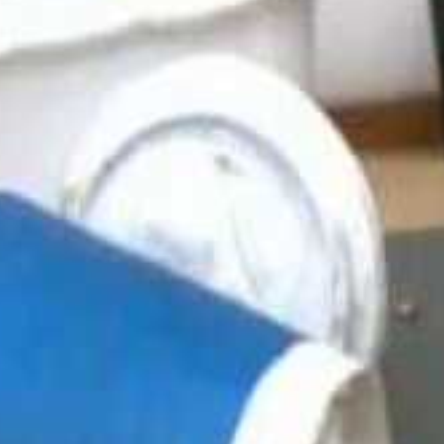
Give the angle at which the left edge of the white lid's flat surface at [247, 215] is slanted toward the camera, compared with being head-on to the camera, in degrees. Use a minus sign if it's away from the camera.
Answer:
-7
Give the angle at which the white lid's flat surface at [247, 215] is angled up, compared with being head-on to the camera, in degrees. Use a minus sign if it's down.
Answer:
5
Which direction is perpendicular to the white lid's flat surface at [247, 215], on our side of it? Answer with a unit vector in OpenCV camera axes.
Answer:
(-0.14, -0.09, -0.99)
